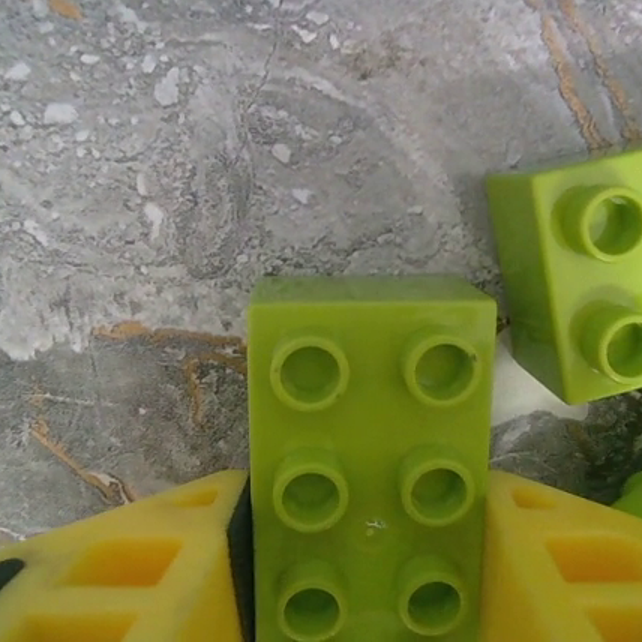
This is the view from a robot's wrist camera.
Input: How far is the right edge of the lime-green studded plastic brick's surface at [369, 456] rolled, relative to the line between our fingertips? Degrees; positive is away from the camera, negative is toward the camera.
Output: 2
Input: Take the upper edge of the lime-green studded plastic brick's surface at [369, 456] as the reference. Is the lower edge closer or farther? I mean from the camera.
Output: farther
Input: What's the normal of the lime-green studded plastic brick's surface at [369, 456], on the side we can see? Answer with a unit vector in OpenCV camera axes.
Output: x=-0.02, y=0.25, z=-0.97
